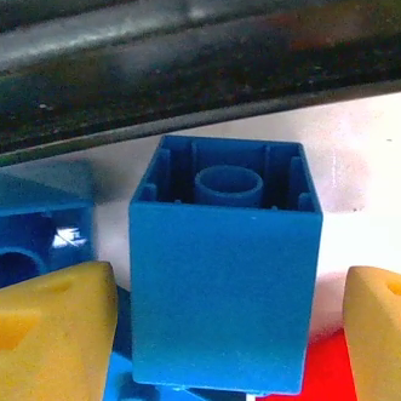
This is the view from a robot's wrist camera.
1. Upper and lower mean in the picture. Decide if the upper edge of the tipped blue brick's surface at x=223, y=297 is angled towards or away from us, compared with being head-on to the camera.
Towards us.
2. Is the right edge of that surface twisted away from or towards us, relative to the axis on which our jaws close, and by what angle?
4° towards us.
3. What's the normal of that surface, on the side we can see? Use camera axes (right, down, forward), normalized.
[-0.12, 0.37, -0.92]
